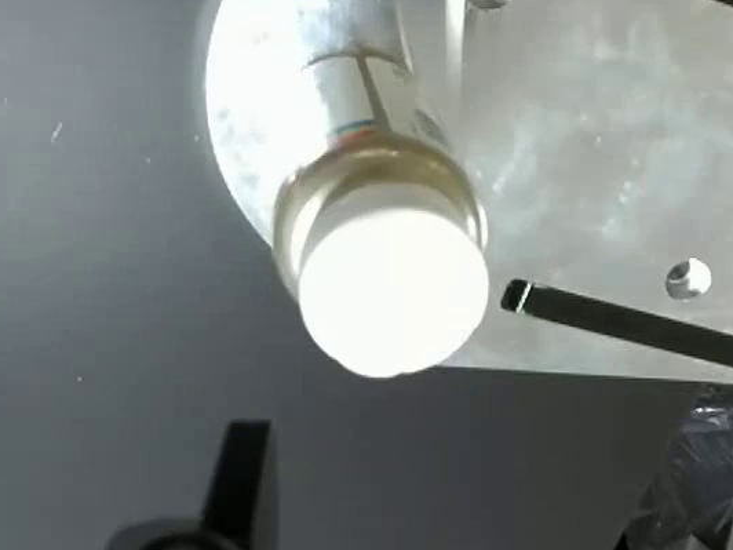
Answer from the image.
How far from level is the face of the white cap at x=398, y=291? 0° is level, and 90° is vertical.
1°
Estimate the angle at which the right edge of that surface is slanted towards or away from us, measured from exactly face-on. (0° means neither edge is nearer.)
away by 4°
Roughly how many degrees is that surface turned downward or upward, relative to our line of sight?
down by 27°
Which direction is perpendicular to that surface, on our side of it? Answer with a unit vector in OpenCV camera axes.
[0.04, 0.44, -0.90]
